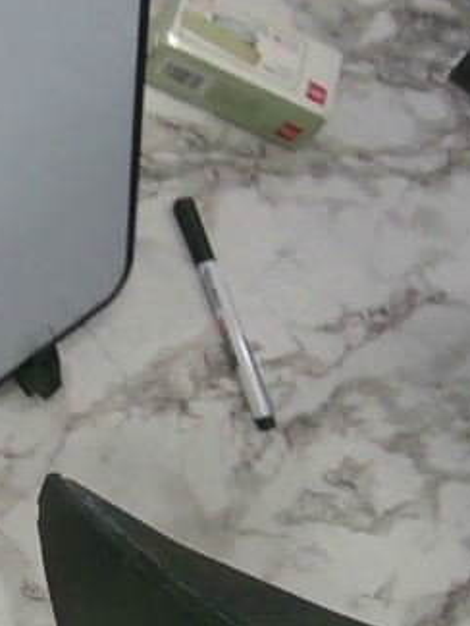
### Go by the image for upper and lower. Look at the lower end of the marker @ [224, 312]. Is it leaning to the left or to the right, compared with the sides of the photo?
right

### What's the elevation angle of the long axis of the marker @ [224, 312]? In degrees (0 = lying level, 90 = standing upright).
0 deg

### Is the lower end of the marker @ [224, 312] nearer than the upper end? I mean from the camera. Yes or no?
yes

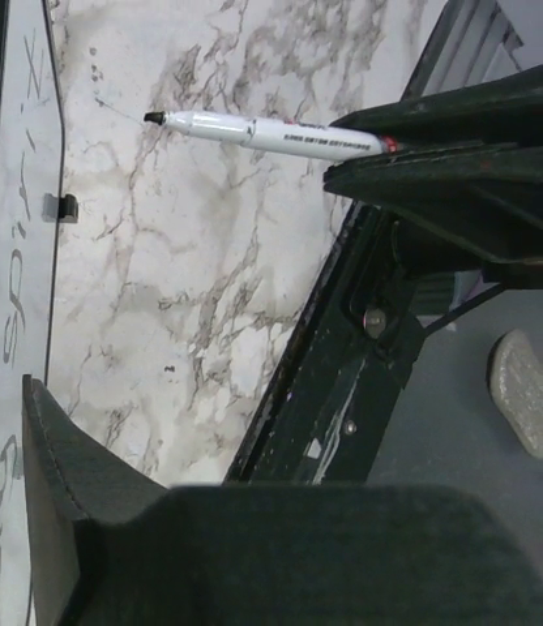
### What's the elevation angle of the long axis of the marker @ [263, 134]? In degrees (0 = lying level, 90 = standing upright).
17 deg

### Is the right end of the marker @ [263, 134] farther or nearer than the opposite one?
farther

